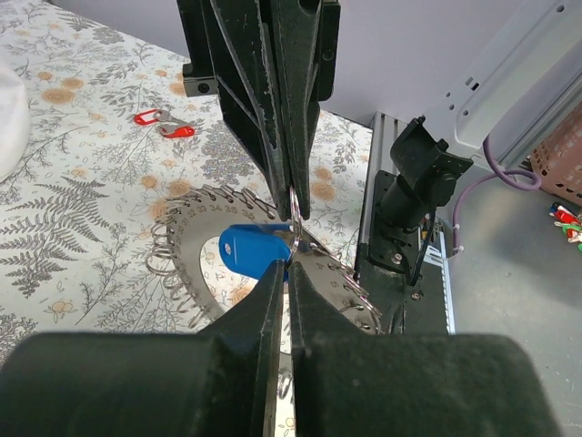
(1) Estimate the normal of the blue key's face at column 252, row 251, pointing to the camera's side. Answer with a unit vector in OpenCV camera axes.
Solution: x=-0.64, y=0.23, z=-0.73
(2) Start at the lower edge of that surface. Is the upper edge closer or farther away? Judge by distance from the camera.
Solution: Closer.
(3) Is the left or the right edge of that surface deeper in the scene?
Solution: The left edge.
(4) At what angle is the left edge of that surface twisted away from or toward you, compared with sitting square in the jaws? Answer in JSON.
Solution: {"direction": "away", "degrees": 40}
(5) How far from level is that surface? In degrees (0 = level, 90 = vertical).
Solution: 79°.
